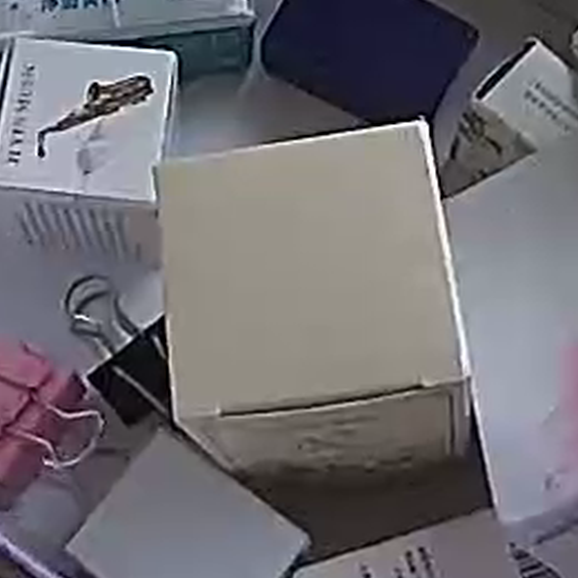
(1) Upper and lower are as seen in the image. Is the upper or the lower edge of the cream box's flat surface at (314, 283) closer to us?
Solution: the lower edge
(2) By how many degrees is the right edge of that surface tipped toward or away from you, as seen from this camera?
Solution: toward me by 4°
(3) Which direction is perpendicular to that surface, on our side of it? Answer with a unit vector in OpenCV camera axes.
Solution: (-0.09, -0.25, -0.96)
